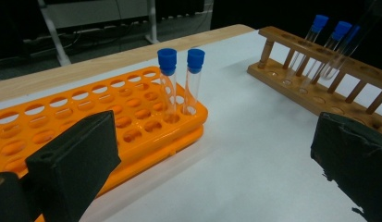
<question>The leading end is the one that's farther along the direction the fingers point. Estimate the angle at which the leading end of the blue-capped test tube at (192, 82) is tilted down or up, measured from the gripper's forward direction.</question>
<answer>66° down</answer>
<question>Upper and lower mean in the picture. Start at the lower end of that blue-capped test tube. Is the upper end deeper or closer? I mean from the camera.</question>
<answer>Closer</answer>
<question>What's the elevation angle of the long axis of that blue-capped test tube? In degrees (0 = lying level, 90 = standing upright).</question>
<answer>88°</answer>
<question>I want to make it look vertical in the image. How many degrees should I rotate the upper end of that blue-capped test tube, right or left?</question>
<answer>Turn it 7° left</answer>
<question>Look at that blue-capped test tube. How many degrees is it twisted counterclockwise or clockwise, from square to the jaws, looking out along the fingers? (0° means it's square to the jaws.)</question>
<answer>7° clockwise</answer>
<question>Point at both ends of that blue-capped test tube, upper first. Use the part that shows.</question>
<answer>(196, 49) and (188, 114)</answer>
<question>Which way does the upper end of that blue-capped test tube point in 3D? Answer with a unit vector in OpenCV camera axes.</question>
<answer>[0.09, -0.75, -0.66]</answer>
